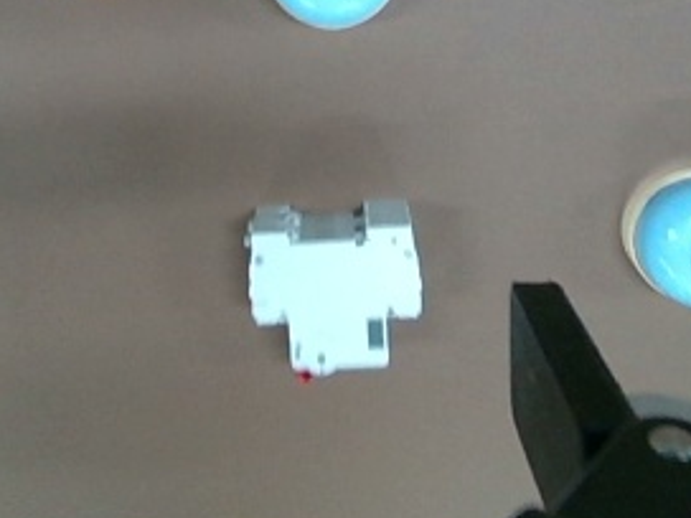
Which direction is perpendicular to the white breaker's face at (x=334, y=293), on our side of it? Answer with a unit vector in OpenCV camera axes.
x=0.00, y=0.39, z=-0.92
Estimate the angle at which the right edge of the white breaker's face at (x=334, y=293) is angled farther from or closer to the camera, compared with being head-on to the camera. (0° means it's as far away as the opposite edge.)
1° closer to the camera
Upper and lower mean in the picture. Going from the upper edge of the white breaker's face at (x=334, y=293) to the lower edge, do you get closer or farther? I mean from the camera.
Farther
